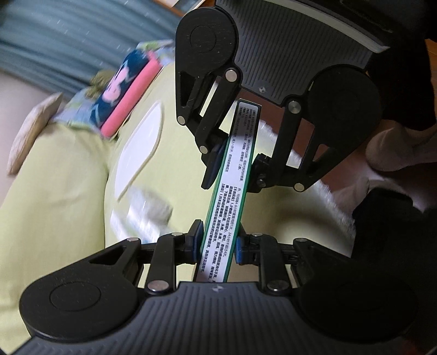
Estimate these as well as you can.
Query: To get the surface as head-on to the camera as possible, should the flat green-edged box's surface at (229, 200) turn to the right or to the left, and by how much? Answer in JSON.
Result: {"turn": "left", "degrees": 5}
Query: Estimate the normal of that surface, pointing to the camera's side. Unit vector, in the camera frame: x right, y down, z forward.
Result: x=0.04, y=-0.25, z=-0.97
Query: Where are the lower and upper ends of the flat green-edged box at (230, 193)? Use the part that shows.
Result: (210, 284) and (248, 100)
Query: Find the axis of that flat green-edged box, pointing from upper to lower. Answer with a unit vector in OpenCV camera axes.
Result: x=-0.21, y=0.95, z=-0.25
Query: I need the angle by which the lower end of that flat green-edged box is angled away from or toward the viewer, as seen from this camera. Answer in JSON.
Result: {"direction": "toward", "degrees": 14}
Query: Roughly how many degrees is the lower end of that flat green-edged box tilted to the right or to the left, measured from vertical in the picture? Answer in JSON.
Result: {"direction": "left", "degrees": 12}
